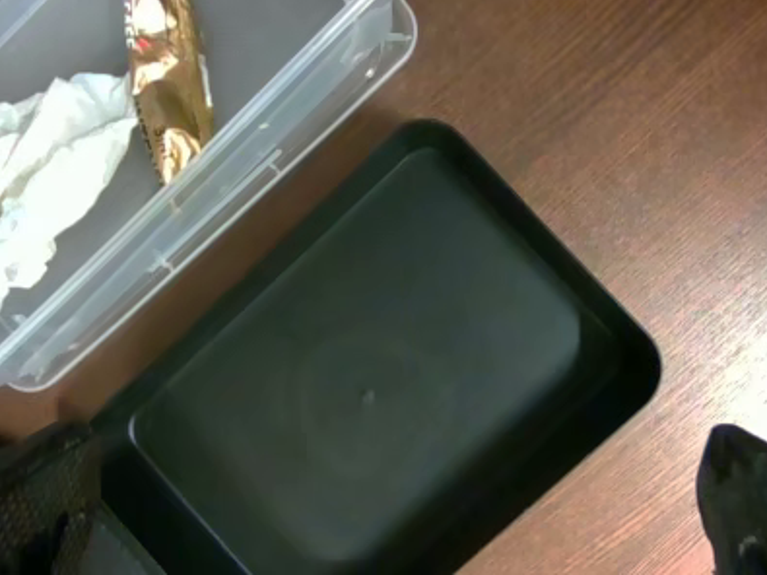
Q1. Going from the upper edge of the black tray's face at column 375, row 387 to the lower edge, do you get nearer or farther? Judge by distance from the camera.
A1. farther

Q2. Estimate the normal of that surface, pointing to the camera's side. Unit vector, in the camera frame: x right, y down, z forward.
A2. [-0.09, 0.07, -0.99]

